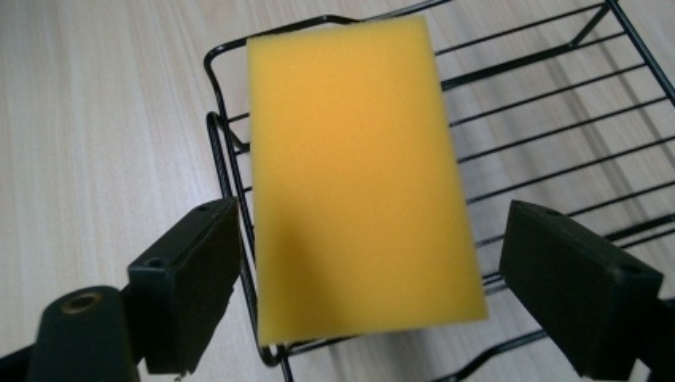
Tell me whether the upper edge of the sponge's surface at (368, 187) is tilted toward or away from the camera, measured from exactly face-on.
Away

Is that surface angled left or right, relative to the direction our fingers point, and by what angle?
6 degrees left

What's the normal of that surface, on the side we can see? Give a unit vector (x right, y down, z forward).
(-0.07, -0.26, -0.96)

